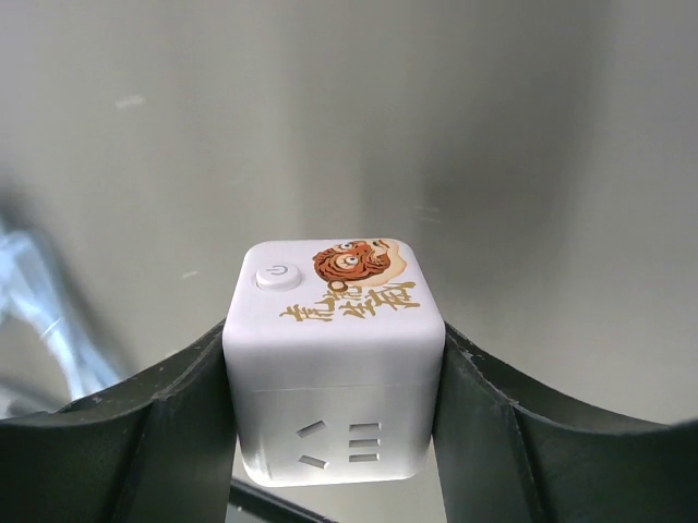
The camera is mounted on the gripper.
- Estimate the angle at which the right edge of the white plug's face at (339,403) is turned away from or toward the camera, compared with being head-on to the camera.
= 4° away from the camera.
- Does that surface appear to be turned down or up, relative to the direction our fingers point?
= Up.
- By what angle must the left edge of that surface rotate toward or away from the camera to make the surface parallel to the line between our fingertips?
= Turn it 4° away from the camera.
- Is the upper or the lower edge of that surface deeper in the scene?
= The lower edge.
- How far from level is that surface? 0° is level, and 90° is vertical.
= 32°.
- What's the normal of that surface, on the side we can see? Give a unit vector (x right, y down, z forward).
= [0.07, 0.43, -0.90]
